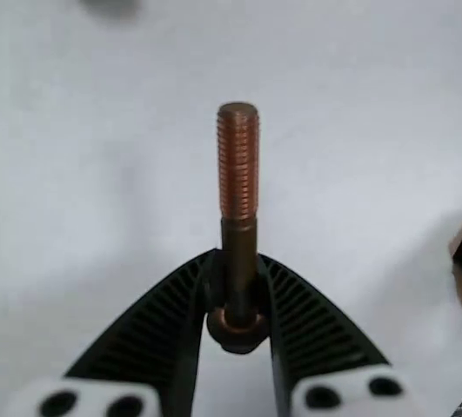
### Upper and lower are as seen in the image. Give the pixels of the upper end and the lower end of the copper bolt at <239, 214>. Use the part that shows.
<239, 102> and <240, 327>

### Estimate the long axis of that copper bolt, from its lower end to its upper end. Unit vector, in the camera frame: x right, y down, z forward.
x=-0.02, y=-0.84, z=-0.55

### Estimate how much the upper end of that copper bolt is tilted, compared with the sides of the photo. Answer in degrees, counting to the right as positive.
0

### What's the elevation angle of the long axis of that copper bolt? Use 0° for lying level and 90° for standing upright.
8 degrees.

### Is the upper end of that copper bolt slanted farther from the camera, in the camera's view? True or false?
False.

